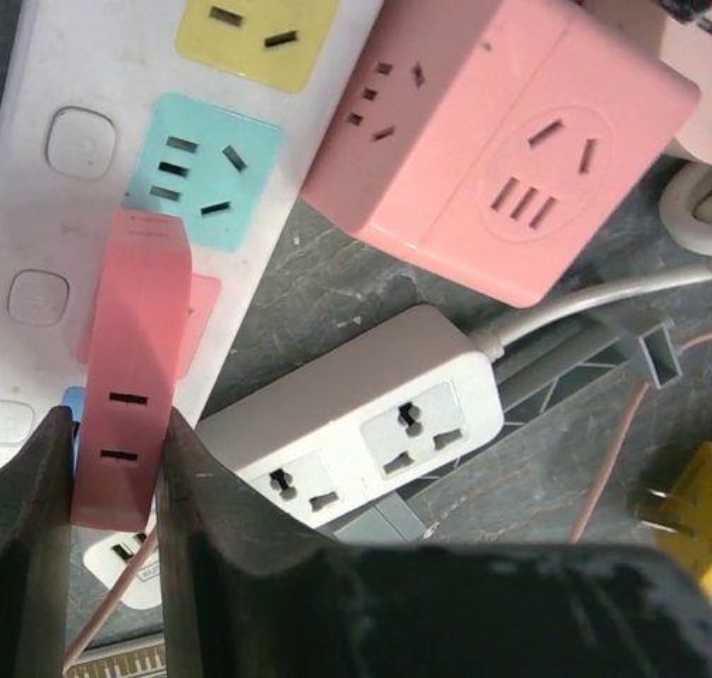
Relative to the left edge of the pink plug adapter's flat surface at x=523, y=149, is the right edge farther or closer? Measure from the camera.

farther

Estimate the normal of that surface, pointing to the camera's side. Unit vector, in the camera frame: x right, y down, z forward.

x=0.42, y=0.51, z=-0.75

